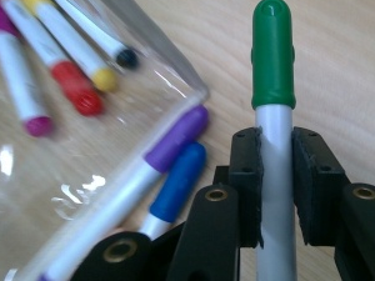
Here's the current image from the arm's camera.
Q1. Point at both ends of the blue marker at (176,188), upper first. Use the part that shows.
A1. (200,144) and (149,238)

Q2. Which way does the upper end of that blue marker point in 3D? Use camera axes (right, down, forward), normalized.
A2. (0.47, -0.88, 0.08)

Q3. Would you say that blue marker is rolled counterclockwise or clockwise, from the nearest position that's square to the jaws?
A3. CW

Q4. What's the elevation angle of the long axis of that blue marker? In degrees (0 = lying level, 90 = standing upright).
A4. 0 deg

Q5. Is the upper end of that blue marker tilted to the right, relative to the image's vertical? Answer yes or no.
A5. yes

